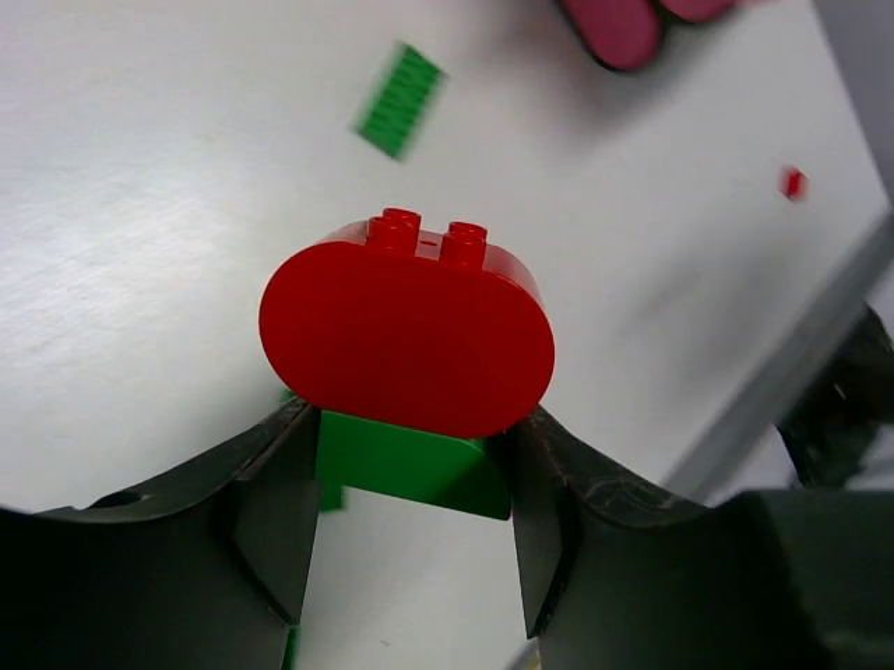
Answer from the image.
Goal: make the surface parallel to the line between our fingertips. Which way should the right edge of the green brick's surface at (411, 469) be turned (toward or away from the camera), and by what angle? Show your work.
Normal (right, down, forward): x=-0.06, y=0.37, z=-0.93
Line between the fingertips: x=1.00, y=0.00, z=0.01
Result: turn it away from the camera by 4 degrees
